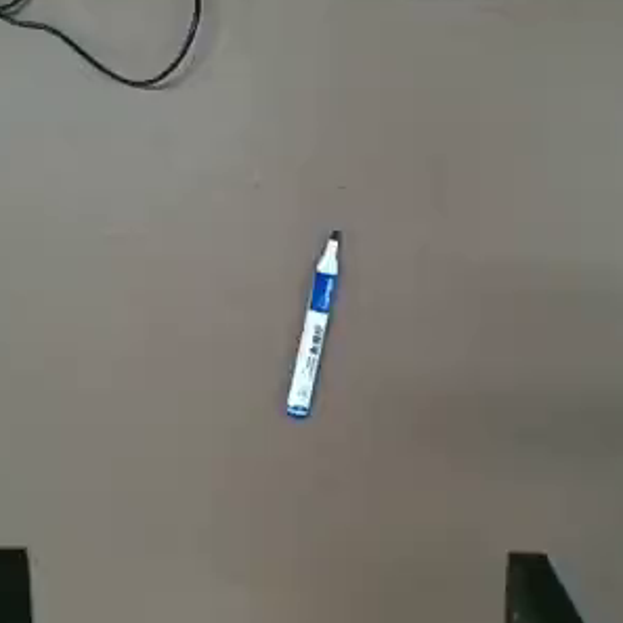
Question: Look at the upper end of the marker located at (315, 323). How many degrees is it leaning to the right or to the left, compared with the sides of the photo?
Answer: To the right by 12 deg.

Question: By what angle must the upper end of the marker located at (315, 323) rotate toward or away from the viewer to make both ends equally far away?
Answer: Turn it away from the viewer by 7 deg.

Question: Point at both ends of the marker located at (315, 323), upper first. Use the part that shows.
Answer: (335, 231) and (295, 417)

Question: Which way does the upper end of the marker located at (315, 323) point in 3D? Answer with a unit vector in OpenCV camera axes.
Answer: x=0.21, y=-0.97, z=-0.11

